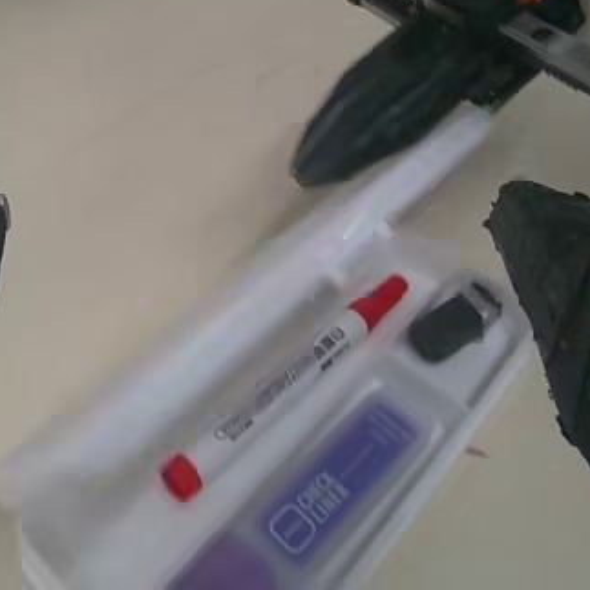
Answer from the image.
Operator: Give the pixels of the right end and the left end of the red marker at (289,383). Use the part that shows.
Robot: (403,279) and (170,492)
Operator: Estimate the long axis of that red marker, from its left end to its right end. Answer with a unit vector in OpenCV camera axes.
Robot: [0.65, -0.54, 0.54]
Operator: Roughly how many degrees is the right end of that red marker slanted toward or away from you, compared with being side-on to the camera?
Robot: Away from me by 29°
